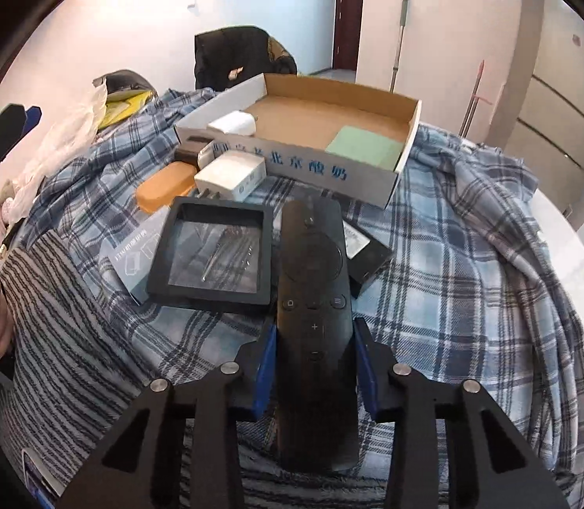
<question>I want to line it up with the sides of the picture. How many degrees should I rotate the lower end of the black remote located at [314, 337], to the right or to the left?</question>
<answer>Turn it 2 degrees left</answer>
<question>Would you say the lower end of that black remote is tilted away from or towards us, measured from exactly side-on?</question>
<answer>Towards</answer>
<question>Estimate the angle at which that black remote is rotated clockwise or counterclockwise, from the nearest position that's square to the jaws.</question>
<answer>2 degrees CCW</answer>
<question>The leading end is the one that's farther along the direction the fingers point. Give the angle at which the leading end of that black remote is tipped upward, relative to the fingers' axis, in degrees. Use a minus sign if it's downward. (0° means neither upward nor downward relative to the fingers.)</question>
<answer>48</answer>
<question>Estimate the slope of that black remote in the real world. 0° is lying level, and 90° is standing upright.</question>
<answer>7 degrees</answer>
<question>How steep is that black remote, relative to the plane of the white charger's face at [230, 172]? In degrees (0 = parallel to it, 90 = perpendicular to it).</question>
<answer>4 degrees</answer>
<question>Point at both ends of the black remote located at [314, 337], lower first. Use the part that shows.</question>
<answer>[318, 472] and [309, 198]</answer>
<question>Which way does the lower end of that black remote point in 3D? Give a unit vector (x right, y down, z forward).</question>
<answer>(-0.01, 0.88, -0.48)</answer>
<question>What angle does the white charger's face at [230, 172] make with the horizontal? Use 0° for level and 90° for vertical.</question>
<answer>3 degrees</answer>
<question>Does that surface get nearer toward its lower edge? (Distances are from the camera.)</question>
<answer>Yes</answer>
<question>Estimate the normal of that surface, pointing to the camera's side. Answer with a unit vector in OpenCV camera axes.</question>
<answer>(-0.03, -0.55, -0.83)</answer>
